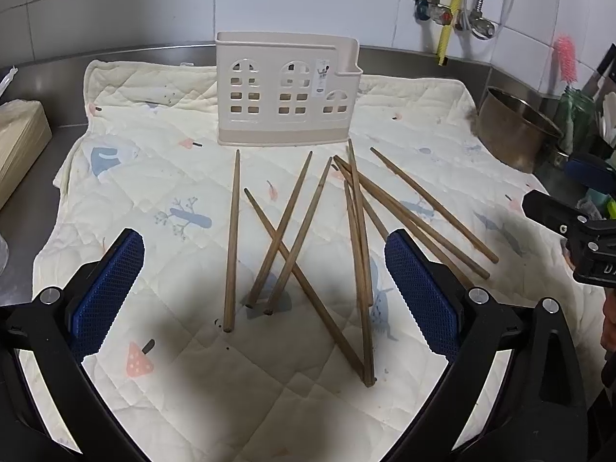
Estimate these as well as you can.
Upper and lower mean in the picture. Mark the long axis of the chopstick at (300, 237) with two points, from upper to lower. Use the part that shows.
(331, 157) and (267, 314)
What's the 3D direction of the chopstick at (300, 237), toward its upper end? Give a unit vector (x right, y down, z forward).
(0.27, -0.71, 0.65)
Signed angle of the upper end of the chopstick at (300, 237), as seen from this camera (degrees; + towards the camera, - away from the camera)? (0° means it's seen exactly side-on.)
-43
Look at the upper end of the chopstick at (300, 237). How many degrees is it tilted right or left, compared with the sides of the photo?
Right by 22°
